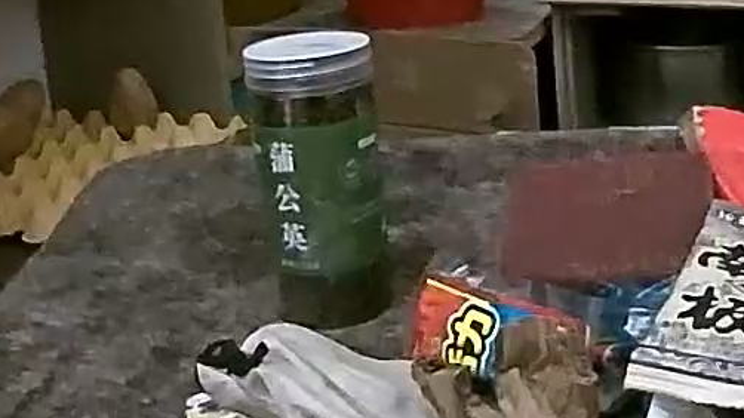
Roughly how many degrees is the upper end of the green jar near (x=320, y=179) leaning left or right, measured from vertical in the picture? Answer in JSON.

{"direction": "left", "degrees": 6}

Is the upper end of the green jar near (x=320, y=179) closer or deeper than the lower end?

Closer

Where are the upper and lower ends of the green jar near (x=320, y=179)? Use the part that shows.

(x=307, y=31) and (x=339, y=327)

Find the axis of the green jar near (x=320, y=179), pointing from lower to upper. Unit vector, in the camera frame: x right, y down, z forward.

(-0.09, -0.95, -0.30)

